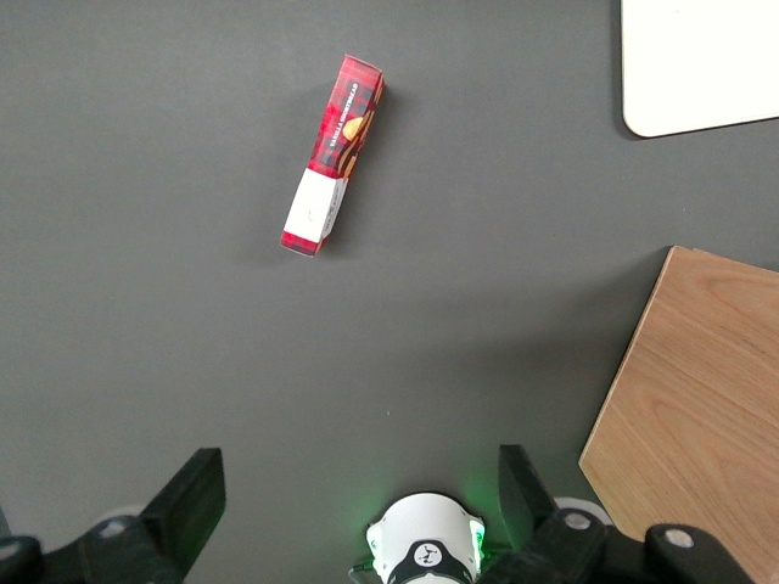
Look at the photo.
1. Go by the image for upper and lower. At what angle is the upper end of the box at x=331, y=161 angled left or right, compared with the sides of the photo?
Right by 20 deg.
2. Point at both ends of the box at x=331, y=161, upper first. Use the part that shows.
x=367, y=63 and x=299, y=252
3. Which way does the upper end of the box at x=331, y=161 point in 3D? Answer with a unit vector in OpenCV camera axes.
x=0.38, y=-0.89, z=-0.26
